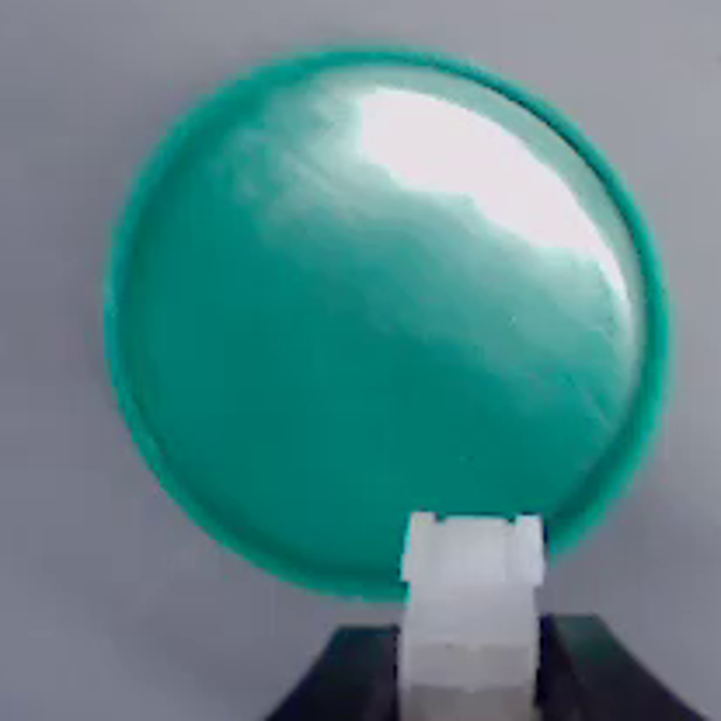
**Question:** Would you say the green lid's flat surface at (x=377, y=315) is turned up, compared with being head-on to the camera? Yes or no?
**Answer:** no

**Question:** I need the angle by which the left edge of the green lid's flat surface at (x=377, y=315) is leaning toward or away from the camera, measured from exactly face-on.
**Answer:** away by 7 degrees

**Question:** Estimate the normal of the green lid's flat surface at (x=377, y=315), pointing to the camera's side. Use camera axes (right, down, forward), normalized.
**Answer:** [-0.14, 0.24, -0.96]

